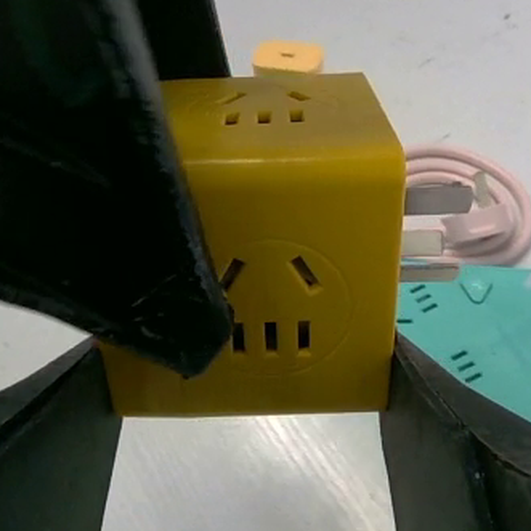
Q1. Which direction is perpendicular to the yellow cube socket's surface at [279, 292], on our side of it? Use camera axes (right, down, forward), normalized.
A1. [0.02, 0.46, -0.89]

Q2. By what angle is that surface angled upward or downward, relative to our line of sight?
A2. 30 deg down

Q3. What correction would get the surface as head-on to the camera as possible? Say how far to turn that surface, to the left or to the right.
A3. turn it 3 deg left

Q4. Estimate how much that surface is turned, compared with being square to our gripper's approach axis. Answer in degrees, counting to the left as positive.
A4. -2

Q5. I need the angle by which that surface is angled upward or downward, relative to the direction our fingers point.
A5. 22 deg up

